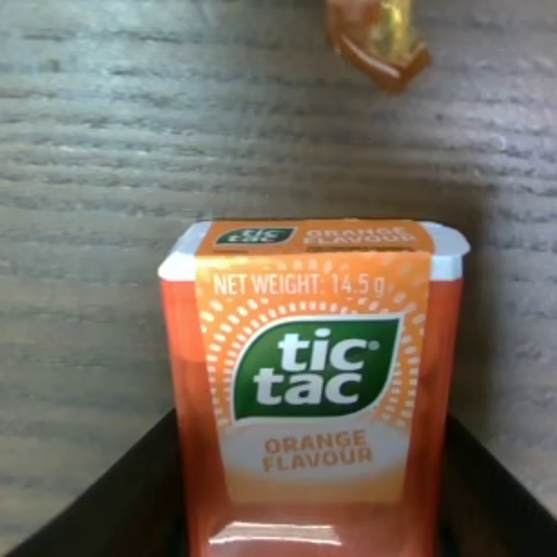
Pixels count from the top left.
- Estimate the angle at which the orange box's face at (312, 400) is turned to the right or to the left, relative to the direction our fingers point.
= right by 4°
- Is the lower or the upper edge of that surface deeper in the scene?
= lower
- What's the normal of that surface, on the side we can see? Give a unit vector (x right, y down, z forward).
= (-0.04, 0.32, -0.95)
